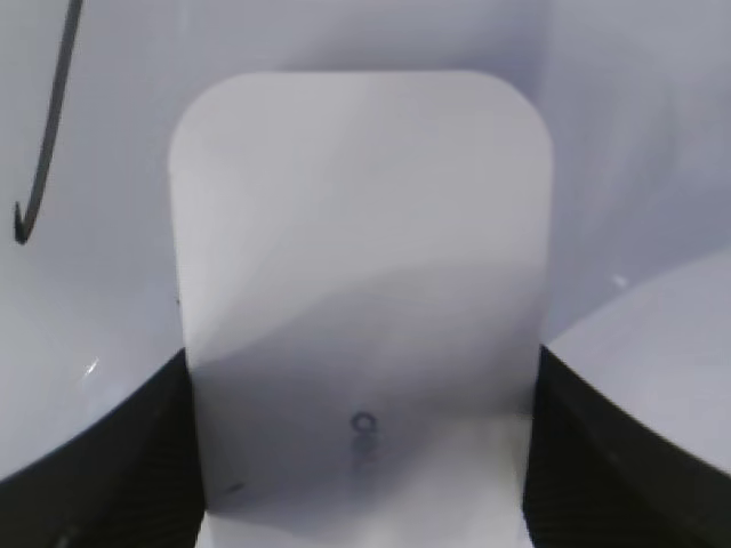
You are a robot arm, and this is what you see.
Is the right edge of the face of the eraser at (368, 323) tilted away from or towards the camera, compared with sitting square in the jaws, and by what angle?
1° towards
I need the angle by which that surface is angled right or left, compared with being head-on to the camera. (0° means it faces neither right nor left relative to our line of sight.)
0°
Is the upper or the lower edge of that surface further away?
lower
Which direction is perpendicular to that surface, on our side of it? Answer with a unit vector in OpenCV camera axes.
(0.00, 0.27, -0.96)
